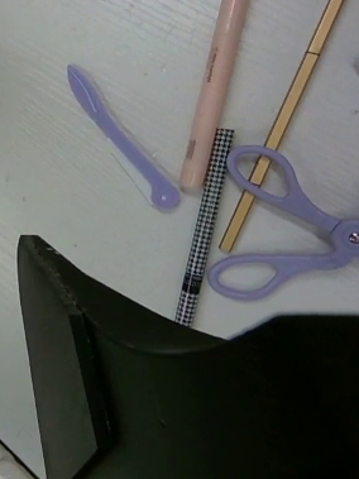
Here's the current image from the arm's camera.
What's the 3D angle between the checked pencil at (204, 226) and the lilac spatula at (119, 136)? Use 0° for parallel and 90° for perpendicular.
48 degrees
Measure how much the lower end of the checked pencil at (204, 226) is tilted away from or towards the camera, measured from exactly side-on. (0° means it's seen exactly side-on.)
away by 6 degrees
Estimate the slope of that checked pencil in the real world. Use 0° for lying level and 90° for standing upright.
0 degrees
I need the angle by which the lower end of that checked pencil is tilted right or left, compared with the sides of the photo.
left by 13 degrees
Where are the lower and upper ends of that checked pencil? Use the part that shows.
(182, 324) and (226, 128)
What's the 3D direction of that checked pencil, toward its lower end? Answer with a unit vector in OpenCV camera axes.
x=-0.22, y=0.97, z=0.13
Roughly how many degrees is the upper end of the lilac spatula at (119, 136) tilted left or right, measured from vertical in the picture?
left by 39 degrees
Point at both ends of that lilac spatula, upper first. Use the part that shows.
(64, 68) and (176, 207)
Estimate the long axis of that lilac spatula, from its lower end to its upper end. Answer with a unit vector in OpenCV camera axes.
x=-0.58, y=-0.81, z=-0.07
